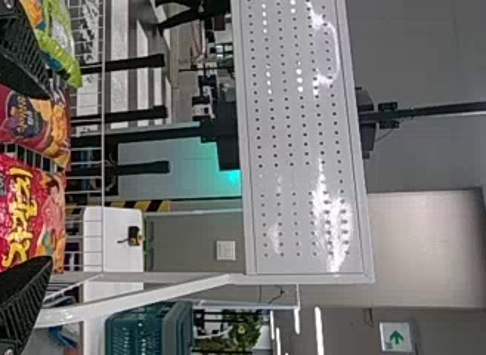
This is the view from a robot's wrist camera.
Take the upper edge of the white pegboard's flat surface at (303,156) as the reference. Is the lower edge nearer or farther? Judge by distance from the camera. nearer
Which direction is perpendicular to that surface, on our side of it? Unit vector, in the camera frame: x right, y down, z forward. (0.05, -0.15, -0.99)
